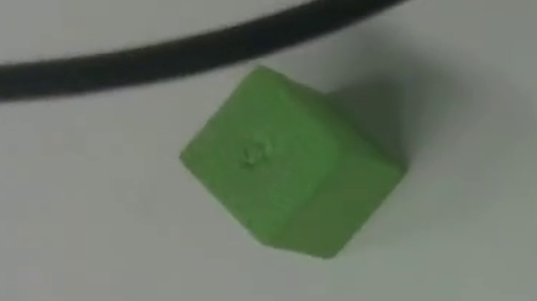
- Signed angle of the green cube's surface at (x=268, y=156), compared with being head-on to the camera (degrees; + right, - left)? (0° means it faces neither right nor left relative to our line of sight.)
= -29
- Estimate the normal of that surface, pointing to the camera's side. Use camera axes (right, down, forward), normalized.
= x=-0.48, y=-0.16, z=-0.86
